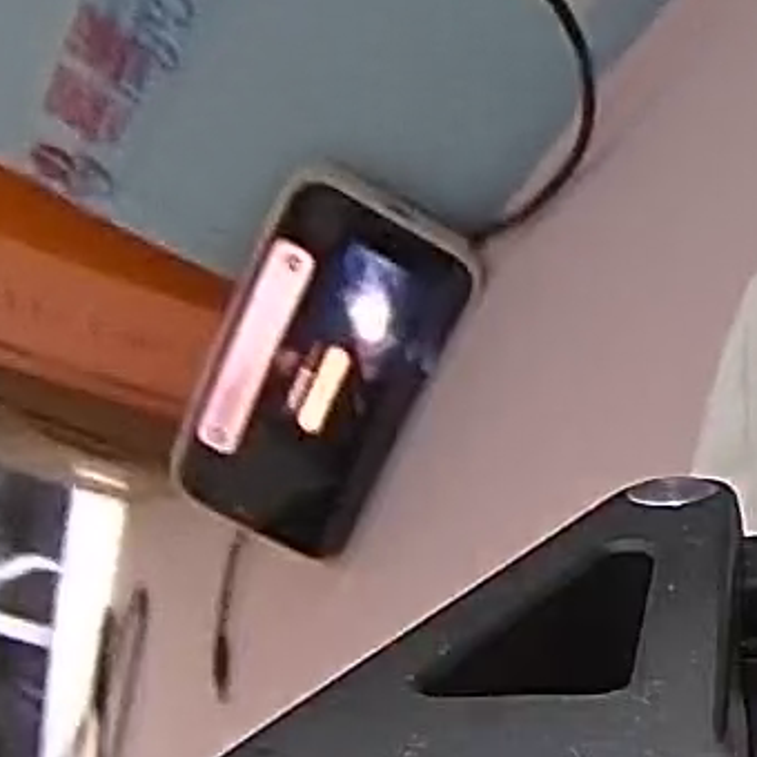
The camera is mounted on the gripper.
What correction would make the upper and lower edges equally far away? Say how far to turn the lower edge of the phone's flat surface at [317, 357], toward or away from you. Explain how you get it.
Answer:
Normal (right, down, forward): (-0.17, 0.58, -0.80)
Result: turn it toward me by 35 degrees
